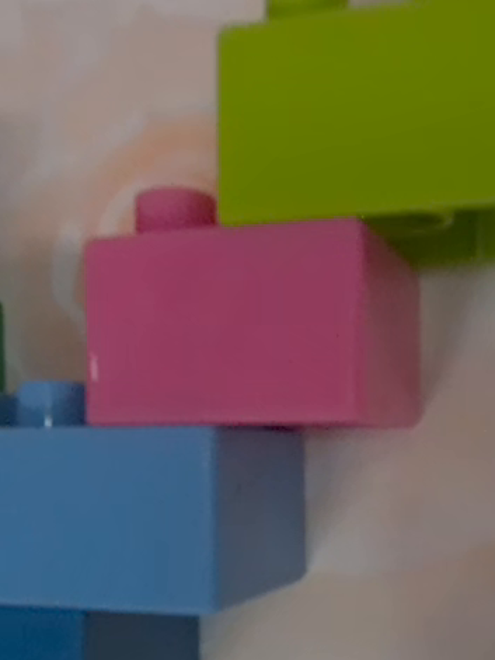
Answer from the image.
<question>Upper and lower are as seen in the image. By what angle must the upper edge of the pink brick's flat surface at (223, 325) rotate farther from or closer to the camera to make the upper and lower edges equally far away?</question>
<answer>turn it closer to the camera by 6 degrees</answer>
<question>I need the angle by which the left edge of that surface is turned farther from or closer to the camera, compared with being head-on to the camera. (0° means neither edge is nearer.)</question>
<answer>farther by 18 degrees</answer>
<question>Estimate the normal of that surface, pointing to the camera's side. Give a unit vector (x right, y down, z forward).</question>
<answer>x=-0.29, y=-0.09, z=-0.95</answer>
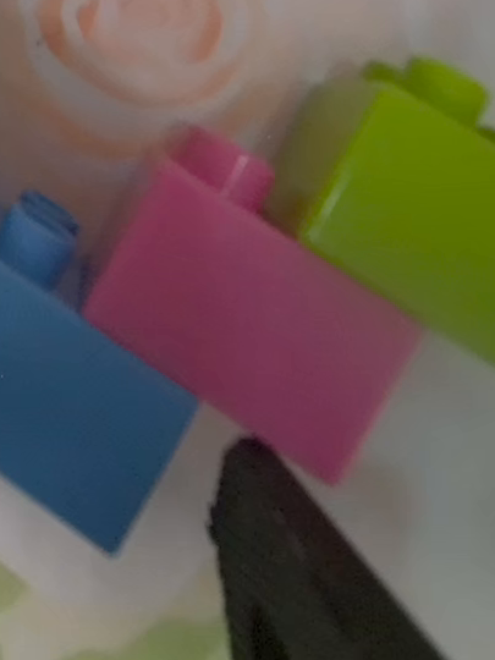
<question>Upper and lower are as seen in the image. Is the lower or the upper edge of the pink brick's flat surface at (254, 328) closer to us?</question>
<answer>upper</answer>
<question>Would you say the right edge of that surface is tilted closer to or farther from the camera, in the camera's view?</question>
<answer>farther</answer>
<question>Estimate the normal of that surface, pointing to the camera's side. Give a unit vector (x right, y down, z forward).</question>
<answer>x=0.22, y=0.33, z=-0.92</answer>
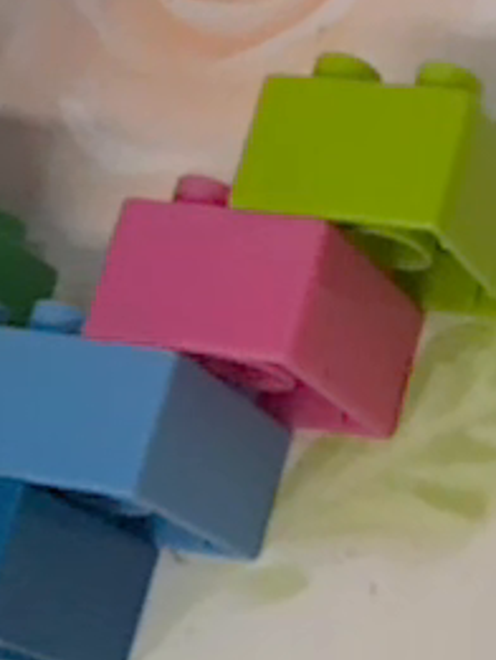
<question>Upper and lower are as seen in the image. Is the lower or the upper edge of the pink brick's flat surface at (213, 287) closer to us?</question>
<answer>lower</answer>
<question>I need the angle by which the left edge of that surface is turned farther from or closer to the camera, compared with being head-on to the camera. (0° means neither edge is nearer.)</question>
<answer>farther by 30 degrees</answer>
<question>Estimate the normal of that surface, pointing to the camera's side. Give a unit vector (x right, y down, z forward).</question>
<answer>x=-0.45, y=-0.31, z=-0.84</answer>
